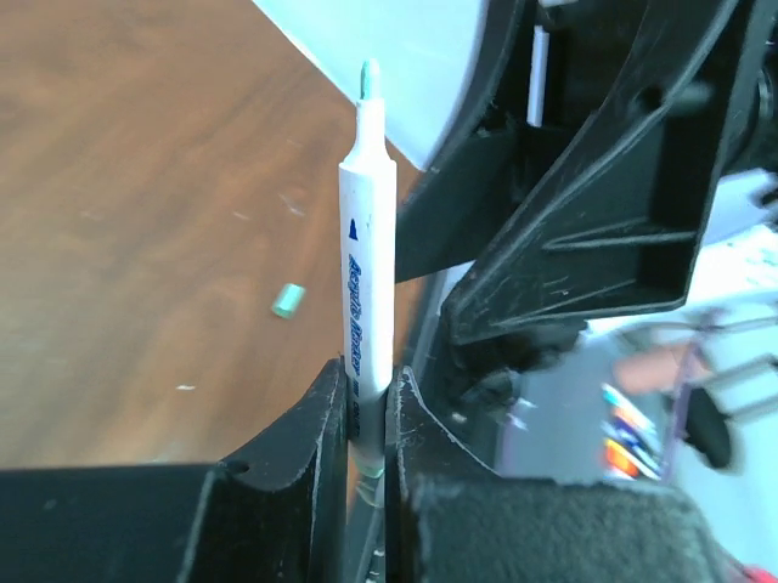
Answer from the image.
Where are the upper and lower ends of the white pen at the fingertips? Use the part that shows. (369,60) and (367,476)
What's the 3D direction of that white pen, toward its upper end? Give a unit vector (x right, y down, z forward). [0.02, -0.90, -0.44]
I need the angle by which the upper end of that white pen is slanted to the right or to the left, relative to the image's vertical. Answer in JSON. {"direction": "none", "degrees": 0}
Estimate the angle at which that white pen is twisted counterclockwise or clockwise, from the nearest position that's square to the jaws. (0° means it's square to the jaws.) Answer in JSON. {"direction": "CW", "degrees": 1}
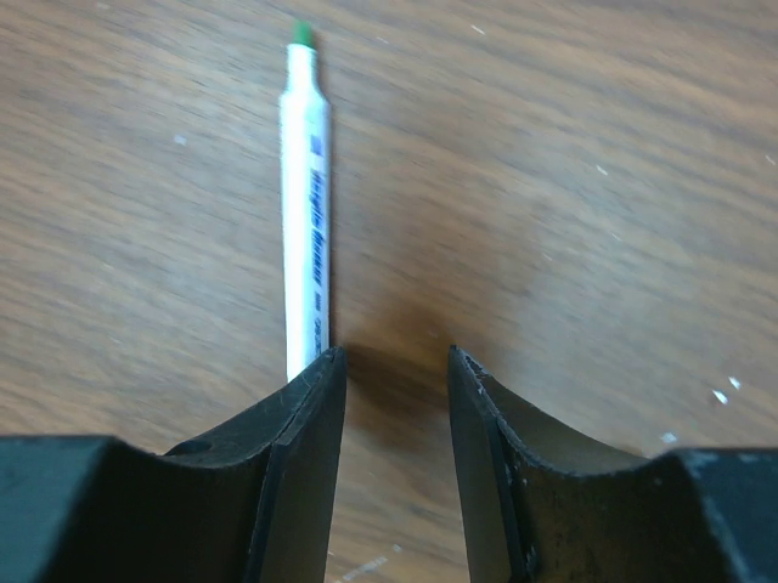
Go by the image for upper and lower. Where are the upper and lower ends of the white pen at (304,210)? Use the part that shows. (305,22) and (304,379)
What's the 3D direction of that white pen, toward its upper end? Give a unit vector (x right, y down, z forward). [0.03, -0.98, -0.17]
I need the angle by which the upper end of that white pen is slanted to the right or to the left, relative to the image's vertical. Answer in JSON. {"direction": "none", "degrees": 0}
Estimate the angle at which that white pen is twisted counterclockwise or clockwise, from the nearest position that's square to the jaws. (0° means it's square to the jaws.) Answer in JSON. {"direction": "CW", "degrees": 3}
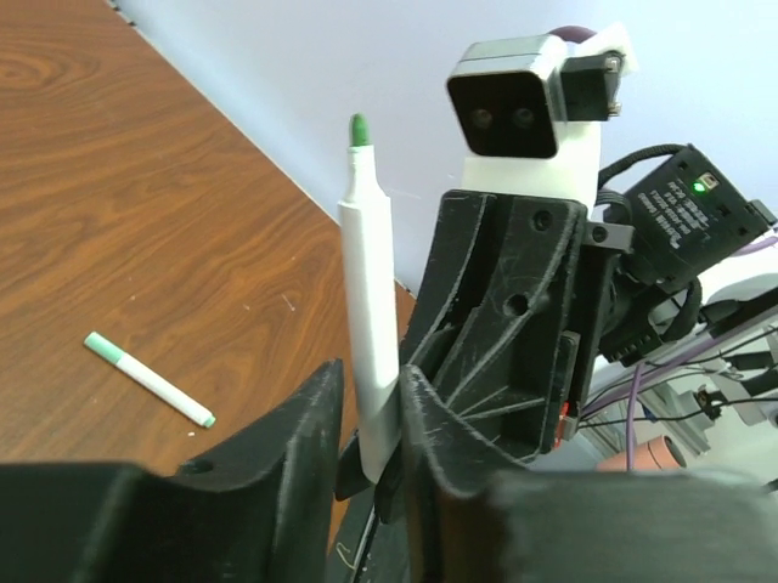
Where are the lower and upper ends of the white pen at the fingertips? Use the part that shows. (381,482) and (360,114)
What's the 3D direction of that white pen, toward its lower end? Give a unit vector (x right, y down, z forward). [0.04, 0.94, 0.34]
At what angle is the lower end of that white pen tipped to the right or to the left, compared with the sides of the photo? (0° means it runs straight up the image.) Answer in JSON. {"direction": "right", "degrees": 3}
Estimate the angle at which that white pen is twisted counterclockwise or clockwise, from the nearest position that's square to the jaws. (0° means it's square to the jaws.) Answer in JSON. {"direction": "CCW", "degrees": 3}
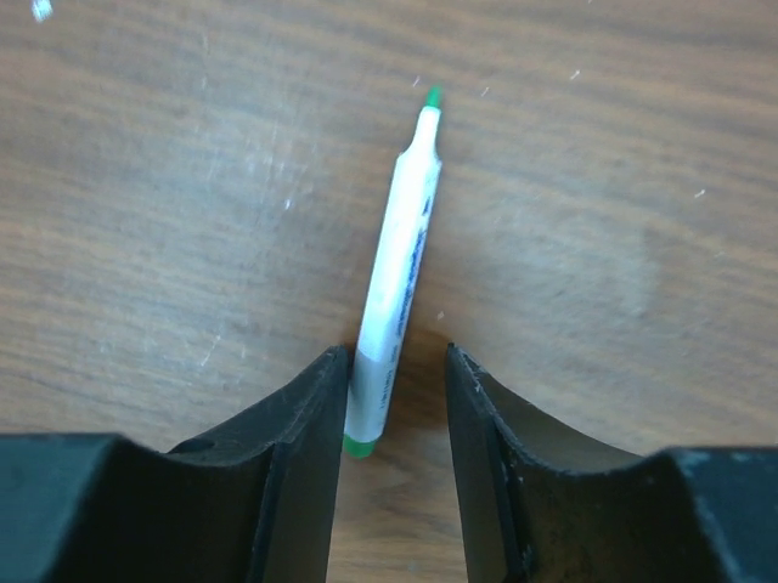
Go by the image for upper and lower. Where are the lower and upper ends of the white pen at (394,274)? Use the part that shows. (356,457) and (434,86)
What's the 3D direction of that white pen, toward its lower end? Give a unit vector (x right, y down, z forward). [-0.20, 0.97, 0.15]
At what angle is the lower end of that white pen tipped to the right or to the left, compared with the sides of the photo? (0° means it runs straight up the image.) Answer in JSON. {"direction": "left", "degrees": 12}
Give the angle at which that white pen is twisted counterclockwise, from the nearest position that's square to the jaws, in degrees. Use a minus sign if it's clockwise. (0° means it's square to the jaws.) -15
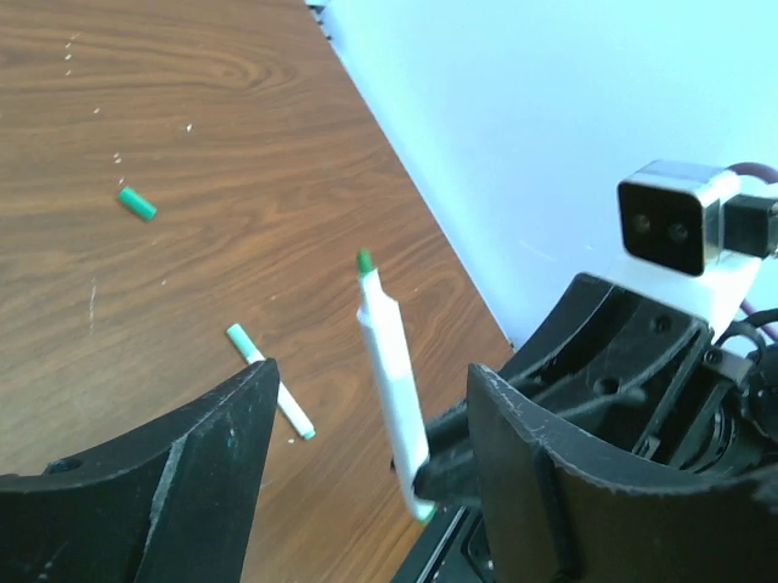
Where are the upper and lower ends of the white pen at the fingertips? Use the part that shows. (365,250) and (425,521)
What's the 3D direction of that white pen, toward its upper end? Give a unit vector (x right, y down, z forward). [-0.19, -0.90, -0.40]
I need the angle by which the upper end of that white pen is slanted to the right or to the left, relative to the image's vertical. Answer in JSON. {"direction": "left", "degrees": 13}
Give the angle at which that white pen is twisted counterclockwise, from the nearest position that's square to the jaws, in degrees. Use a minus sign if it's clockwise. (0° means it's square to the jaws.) 12
